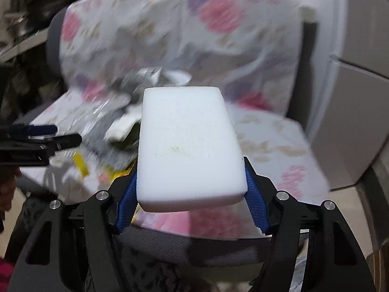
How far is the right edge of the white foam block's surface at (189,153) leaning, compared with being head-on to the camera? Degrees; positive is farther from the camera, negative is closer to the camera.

4

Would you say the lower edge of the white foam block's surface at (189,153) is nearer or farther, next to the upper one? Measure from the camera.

Nearer.

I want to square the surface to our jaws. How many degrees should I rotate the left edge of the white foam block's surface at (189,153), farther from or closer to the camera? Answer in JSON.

{"turn": "farther", "degrees": 3}

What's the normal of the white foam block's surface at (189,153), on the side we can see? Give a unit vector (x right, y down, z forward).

x=0.07, y=-0.56, z=-0.82

